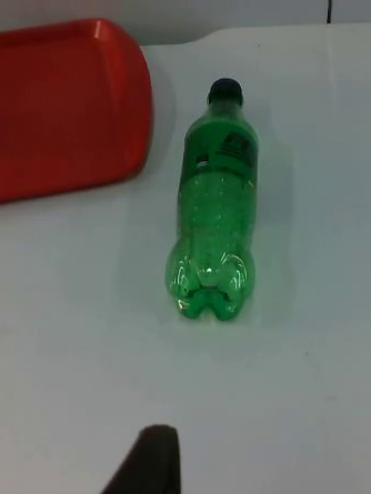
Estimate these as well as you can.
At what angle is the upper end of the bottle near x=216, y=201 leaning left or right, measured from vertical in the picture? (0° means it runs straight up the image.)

Right by 5 deg

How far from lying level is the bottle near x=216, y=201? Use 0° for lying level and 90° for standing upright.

5 deg

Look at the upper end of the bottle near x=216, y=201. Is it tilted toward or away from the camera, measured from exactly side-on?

Away from the camera

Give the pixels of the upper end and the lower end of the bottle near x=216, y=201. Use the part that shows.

x=226, y=78 and x=205, y=318

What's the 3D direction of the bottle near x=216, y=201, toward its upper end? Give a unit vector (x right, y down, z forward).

[0.09, -0.79, 0.61]

